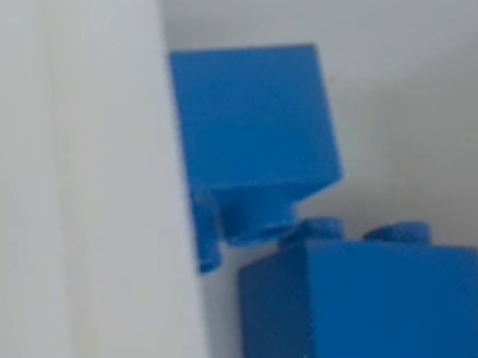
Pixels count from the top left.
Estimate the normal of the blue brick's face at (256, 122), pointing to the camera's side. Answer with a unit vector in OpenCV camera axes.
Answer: x=0.59, y=-0.33, z=-0.74
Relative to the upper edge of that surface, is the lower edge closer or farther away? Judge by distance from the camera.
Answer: closer
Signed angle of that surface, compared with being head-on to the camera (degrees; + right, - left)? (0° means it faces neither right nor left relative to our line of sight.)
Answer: 39
